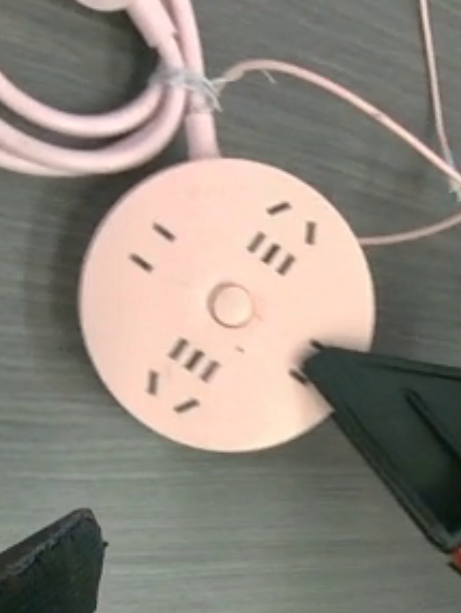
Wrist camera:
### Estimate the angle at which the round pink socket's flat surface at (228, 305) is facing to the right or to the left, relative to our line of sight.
To the right by 7°

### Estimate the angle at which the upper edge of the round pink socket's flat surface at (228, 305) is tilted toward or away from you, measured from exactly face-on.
Away from me by 4°

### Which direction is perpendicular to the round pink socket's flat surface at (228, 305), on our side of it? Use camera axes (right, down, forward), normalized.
(0.13, -0.07, -0.99)

